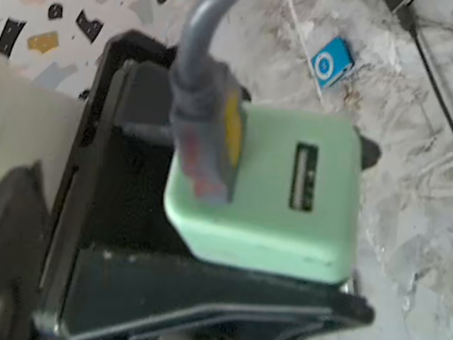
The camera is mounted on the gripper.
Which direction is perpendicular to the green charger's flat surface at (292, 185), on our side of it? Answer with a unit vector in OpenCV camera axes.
[0.04, -0.21, -0.98]

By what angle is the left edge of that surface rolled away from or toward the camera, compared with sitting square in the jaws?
Toward the camera by 4 degrees.

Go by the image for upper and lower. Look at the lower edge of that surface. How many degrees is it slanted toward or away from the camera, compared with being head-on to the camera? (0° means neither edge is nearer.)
Toward the camera by 11 degrees.

